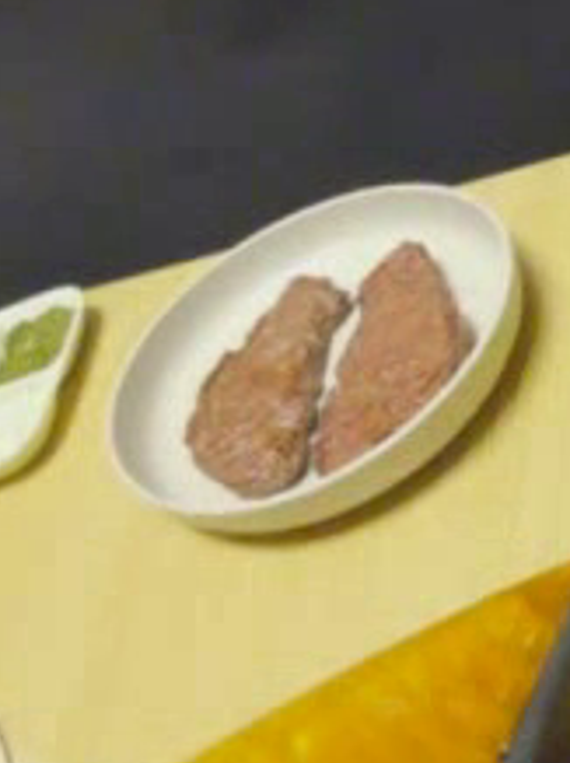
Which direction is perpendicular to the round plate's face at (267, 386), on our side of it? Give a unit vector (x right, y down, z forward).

[-0.57, -0.62, -0.54]

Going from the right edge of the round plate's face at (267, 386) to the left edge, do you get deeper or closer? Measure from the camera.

deeper

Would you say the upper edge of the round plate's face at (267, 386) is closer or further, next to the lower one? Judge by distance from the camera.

further

